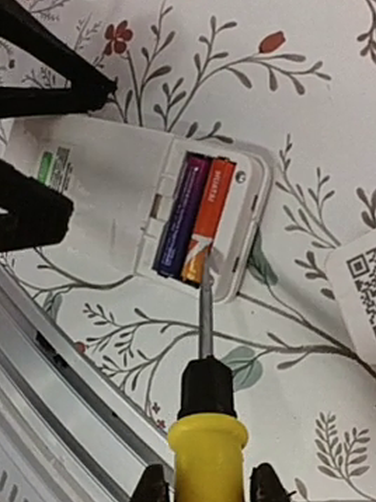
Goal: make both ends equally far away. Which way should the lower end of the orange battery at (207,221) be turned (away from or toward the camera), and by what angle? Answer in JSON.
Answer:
{"turn": "toward", "degrees": 5}
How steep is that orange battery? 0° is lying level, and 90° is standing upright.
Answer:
1°
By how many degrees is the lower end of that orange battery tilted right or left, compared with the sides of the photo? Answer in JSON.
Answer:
{"direction": "left", "degrees": 17}
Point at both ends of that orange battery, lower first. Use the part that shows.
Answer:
(188,282) and (226,160)
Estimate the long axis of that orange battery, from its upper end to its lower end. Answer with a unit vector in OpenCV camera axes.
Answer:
x=-0.29, y=0.94, z=0.16
